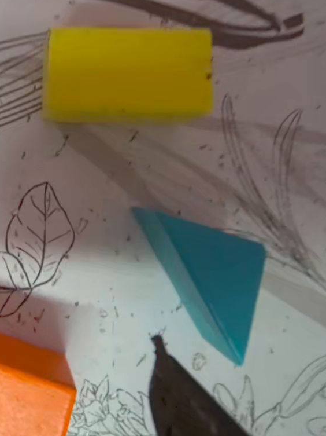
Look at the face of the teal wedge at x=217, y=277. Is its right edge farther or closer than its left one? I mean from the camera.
Farther
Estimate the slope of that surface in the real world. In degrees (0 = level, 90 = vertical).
2 degrees
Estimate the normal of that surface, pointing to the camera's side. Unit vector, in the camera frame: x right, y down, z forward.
(0.33, 0.05, -0.94)
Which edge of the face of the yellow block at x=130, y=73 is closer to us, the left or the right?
Left
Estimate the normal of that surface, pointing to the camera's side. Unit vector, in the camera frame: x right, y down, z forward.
(0.36, 0.07, -0.93)
